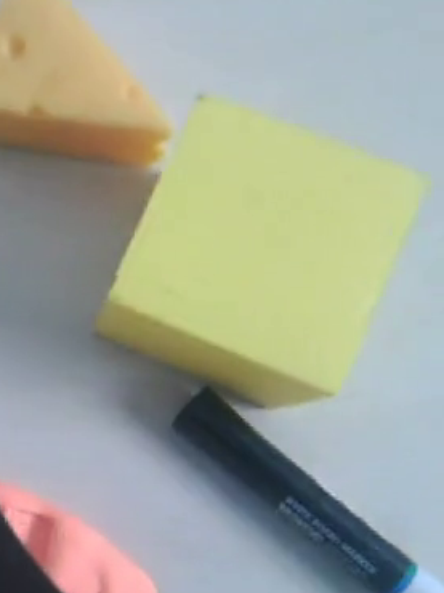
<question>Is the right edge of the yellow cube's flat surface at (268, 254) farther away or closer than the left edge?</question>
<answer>farther away</answer>
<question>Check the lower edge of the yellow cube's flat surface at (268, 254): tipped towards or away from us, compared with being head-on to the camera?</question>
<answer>towards</answer>
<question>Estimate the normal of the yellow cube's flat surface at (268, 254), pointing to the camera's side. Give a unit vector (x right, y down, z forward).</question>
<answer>(0.20, -0.16, -0.97)</answer>
